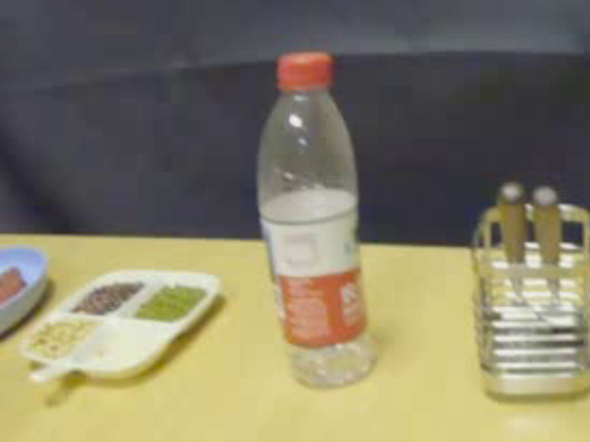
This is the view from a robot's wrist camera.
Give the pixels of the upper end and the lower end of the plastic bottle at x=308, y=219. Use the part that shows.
x=304, y=52 and x=335, y=386
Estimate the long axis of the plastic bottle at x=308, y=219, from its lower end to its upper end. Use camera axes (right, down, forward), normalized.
x=-0.12, y=-0.97, z=-0.23
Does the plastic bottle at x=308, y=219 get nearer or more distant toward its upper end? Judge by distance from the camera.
Nearer.
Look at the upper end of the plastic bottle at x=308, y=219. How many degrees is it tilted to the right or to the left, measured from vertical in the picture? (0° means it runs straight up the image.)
5° to the left.
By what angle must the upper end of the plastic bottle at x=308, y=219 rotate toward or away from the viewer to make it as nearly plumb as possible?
Turn it 5° toward the viewer.
